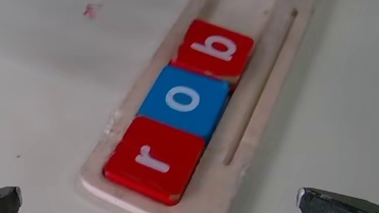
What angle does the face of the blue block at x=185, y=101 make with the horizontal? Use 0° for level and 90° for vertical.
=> 1°
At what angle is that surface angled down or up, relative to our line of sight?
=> 37° up
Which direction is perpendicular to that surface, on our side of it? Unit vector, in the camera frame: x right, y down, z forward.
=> x=0.13, y=-0.59, z=-0.80
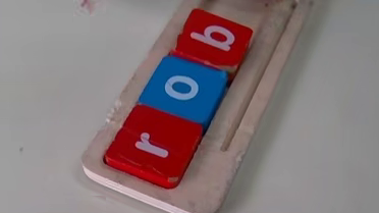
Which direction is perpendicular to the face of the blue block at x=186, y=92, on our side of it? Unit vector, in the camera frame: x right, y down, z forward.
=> x=0.10, y=-0.65, z=-0.76
